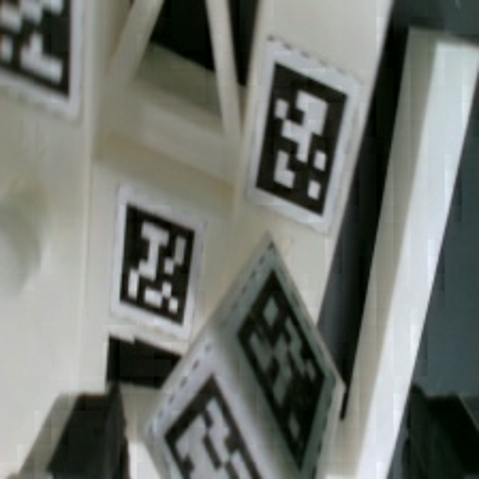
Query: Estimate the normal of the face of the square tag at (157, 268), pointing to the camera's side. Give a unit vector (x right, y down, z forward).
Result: (-0.03, 0.39, -0.92)
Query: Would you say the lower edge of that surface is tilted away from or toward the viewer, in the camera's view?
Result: Away from the viewer
